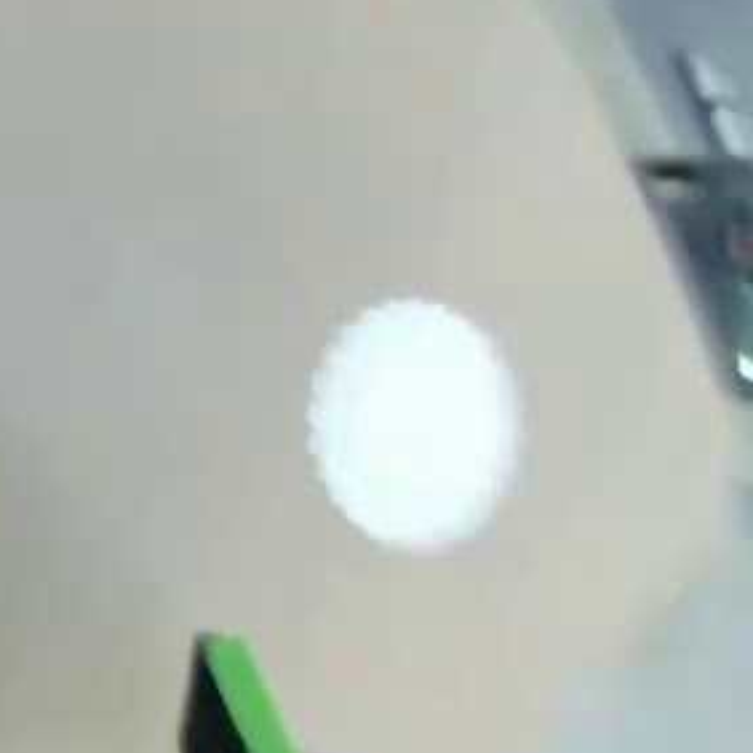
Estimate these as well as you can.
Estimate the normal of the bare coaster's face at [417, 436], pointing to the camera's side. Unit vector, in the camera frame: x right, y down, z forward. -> (0.52, 0.02, -0.85)
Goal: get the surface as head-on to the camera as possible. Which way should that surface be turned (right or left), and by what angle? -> turn it left by 34 deg
